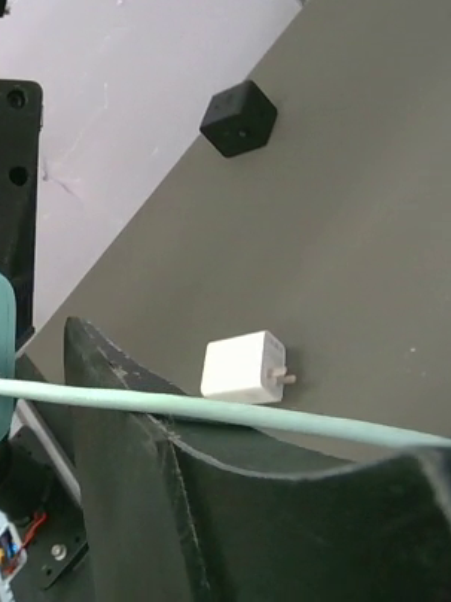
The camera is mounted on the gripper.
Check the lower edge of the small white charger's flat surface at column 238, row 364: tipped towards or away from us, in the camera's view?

Towards us

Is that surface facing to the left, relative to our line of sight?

Yes

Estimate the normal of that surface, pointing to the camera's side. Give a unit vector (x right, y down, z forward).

x=-0.55, y=-0.53, z=-0.65

